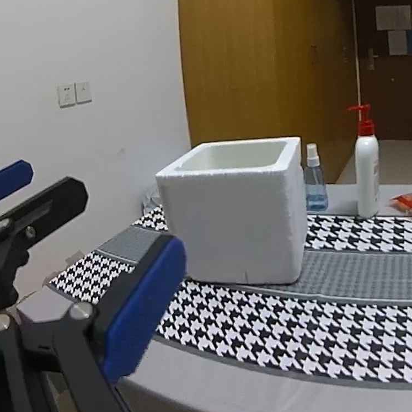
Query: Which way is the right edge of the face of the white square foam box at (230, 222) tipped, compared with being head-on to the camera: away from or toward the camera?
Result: toward
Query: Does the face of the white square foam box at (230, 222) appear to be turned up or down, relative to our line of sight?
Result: down
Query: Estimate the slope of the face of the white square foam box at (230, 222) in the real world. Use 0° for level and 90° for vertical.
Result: 89°
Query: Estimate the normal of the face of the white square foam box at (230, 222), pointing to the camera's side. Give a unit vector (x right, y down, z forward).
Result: [-0.38, 0.39, -0.84]
